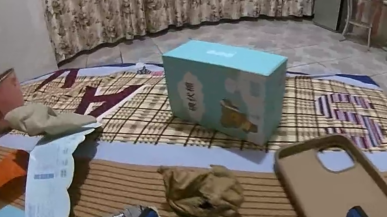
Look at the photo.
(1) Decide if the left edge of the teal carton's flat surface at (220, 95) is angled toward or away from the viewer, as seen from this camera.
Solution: away from the viewer
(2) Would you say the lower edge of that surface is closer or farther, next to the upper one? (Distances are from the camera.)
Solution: farther
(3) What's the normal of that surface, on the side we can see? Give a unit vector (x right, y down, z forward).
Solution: x=-0.61, y=0.46, z=-0.65
